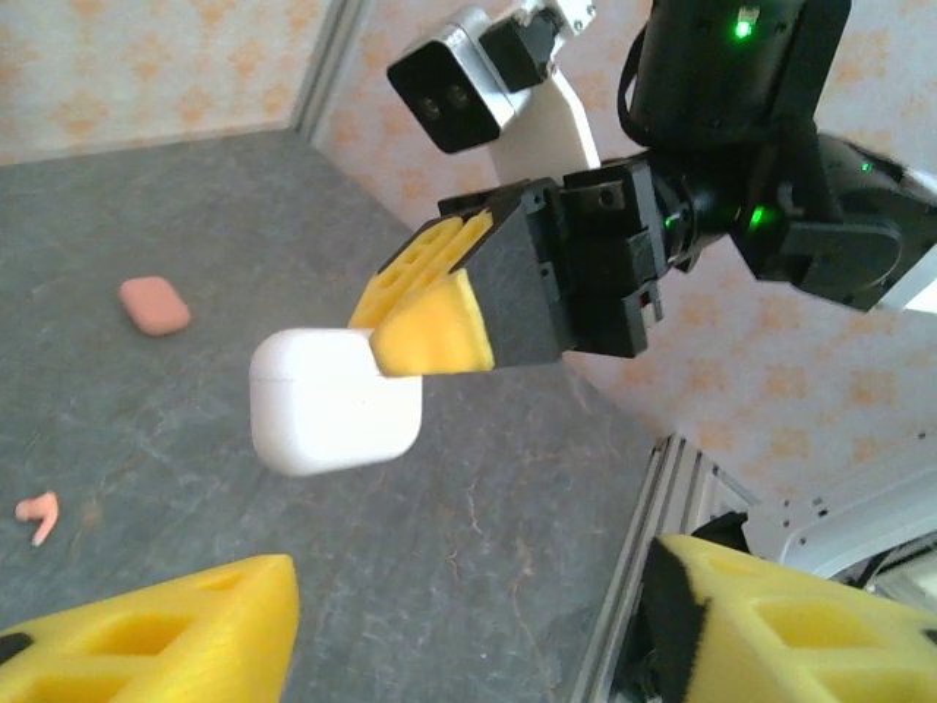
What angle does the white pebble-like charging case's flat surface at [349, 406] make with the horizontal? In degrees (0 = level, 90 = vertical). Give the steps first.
Normal (right, down, forward): x=0.70, y=0.07, z=-0.71
Up: x=0.49, y=-0.64, z=-0.59
Result: 44°
